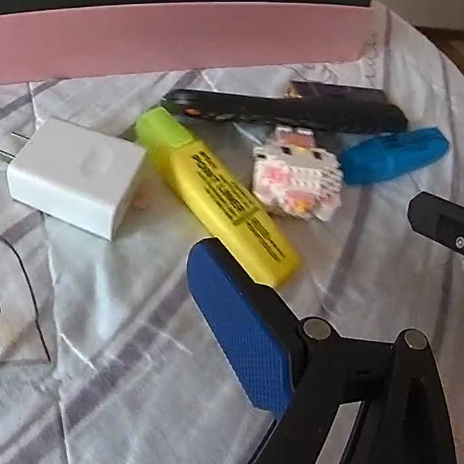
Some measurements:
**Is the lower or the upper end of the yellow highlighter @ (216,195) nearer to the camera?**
Lower.

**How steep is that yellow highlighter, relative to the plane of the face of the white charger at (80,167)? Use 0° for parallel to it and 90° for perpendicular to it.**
1°.

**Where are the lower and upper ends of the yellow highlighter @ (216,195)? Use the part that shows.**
(286,278) and (141,115)

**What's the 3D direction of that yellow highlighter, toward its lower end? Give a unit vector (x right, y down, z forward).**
x=0.64, y=0.73, z=-0.23

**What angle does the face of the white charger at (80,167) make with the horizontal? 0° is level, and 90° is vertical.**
1°.

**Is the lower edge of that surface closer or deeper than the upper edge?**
Closer.

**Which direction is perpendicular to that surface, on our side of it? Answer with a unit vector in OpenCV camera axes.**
x=0.28, y=-0.53, z=-0.80

